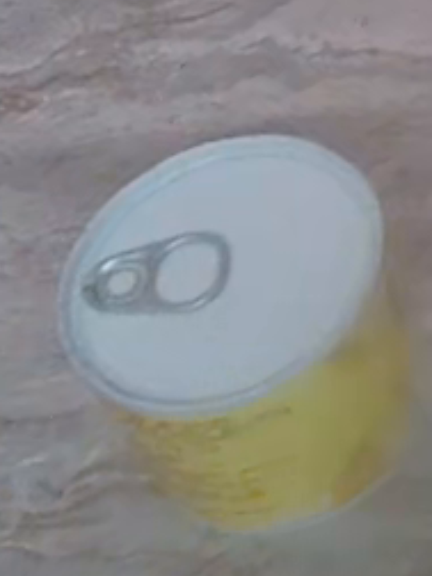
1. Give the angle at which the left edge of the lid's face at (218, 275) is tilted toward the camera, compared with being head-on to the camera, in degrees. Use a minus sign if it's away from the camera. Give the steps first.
Normal (right, down, forward): x=-0.32, y=-0.53, z=-0.78
Result: -22
